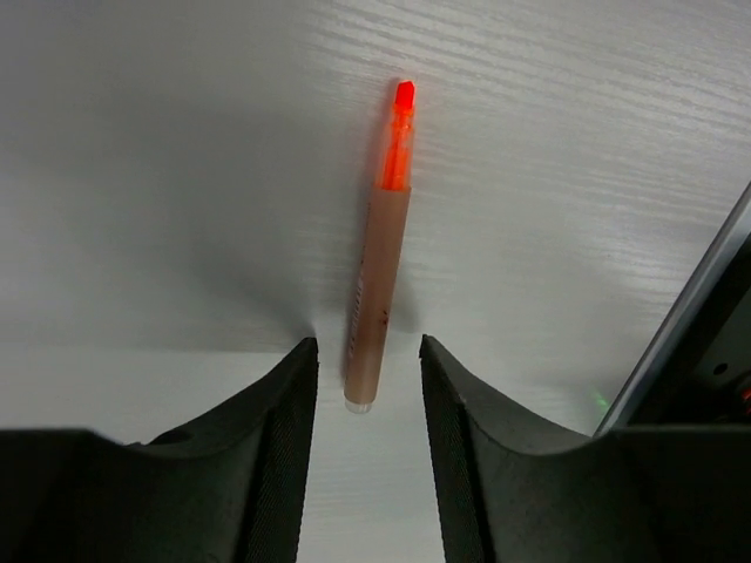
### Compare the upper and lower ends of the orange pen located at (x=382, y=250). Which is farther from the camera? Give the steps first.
Ends: lower (x=355, y=412); upper (x=410, y=81)
Axis, upper to lower (right, down, forward): [-0.15, 0.89, 0.43]
Result: the lower end

